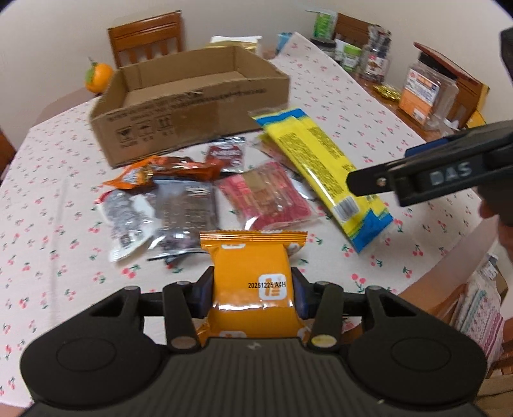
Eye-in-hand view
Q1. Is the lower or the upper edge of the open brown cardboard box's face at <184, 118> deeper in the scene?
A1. lower

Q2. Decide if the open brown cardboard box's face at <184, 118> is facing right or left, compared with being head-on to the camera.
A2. right

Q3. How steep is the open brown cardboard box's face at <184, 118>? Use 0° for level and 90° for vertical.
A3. 90°

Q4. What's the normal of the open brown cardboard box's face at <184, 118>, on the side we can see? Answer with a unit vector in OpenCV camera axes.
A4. [0.36, 0.74, -0.56]

